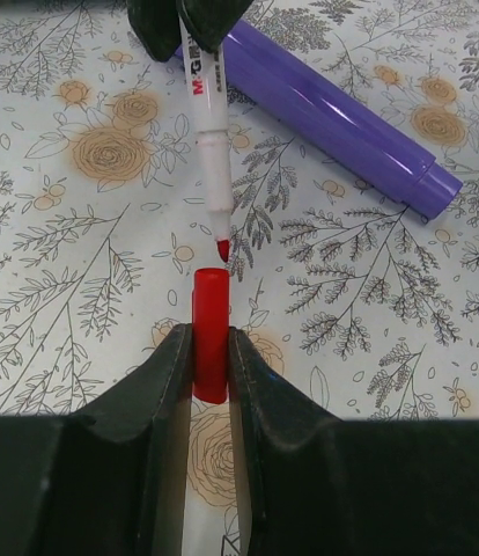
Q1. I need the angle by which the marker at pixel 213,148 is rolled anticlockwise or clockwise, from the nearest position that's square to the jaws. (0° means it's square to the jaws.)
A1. 8° anticlockwise.

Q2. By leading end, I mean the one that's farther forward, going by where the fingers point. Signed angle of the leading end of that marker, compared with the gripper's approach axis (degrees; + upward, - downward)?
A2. 62

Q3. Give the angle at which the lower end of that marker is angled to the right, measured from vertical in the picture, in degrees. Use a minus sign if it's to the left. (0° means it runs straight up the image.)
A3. 7

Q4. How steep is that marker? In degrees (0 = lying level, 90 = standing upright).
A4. 49°.

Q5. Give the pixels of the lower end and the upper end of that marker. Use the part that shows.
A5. 227,262 and 197,18

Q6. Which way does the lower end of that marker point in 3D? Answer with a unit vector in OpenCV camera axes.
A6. (0.10, 0.92, 0.37)

